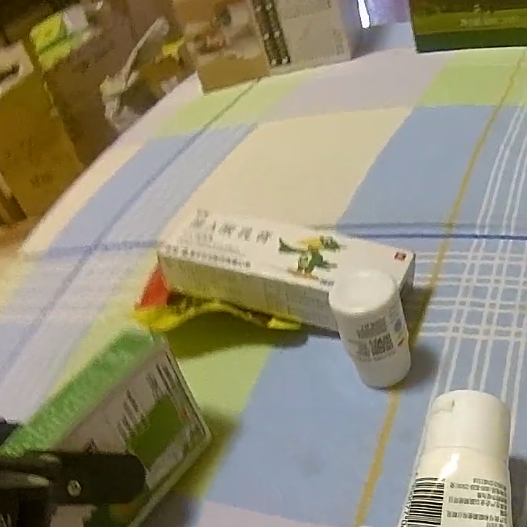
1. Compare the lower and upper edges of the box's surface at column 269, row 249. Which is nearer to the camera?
the lower edge
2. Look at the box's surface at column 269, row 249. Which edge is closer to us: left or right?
the right edge
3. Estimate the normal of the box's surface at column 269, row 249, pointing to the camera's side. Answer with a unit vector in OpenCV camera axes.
[-0.15, -0.73, -0.66]
